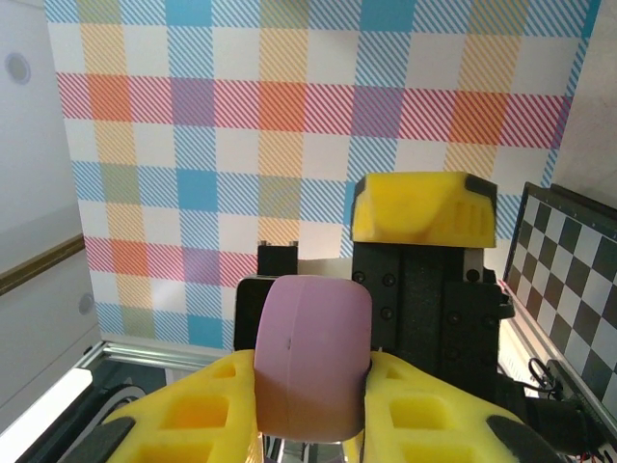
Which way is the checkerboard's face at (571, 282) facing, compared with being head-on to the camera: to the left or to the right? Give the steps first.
Normal (right, down, forward): x=-0.99, y=-0.09, z=0.11
Result: left
